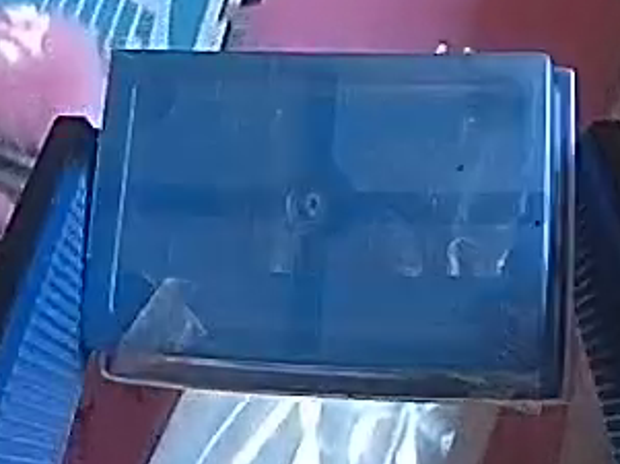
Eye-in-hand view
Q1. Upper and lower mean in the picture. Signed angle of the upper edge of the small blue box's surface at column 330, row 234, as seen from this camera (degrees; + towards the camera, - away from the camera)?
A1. -4

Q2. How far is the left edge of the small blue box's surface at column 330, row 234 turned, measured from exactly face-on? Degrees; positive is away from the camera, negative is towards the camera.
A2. 3

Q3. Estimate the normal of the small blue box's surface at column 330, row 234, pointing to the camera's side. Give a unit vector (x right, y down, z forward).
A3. x=-0.08, y=-0.07, z=-0.99

